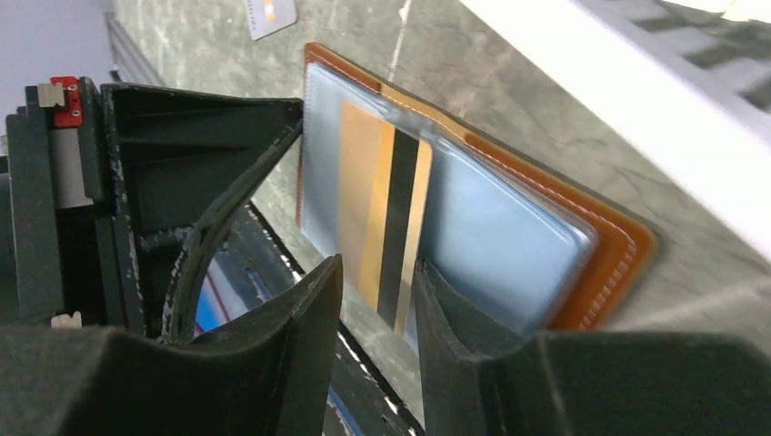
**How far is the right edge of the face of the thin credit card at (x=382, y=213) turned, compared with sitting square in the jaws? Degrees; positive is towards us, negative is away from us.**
50

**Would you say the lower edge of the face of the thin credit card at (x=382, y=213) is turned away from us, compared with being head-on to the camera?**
yes

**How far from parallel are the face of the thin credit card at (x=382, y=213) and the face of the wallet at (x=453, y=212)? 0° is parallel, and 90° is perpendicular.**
3 degrees

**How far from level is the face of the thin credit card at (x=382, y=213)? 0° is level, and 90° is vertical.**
2 degrees

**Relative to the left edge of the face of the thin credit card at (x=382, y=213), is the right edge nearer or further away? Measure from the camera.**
nearer

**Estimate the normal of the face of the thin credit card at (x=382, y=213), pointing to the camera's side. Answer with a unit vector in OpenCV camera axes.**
x=-0.78, y=0.27, z=-0.57

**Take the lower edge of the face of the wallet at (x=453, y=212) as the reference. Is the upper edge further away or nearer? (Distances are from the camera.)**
nearer

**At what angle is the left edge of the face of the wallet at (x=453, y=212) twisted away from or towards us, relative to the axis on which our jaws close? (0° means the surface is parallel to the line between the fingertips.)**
away by 48 degrees

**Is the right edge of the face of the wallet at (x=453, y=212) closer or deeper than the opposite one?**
closer

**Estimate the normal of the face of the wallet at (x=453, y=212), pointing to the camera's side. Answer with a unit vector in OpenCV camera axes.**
x=-0.75, y=0.25, z=-0.61

